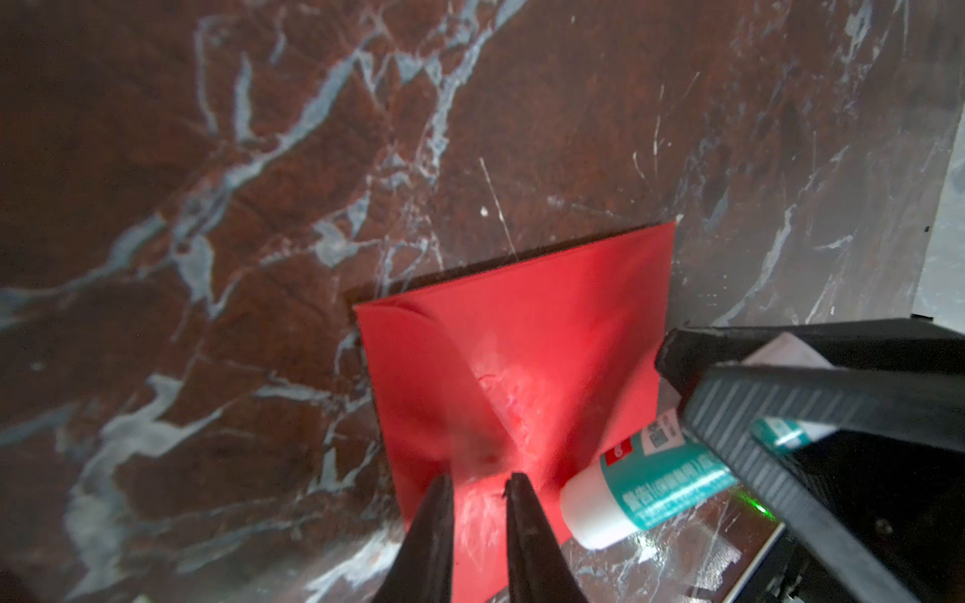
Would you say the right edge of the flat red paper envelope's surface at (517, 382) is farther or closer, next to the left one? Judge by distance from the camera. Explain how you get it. Normal (right, down, forward): x=0.49, y=0.24, z=-0.83
Result: Farther
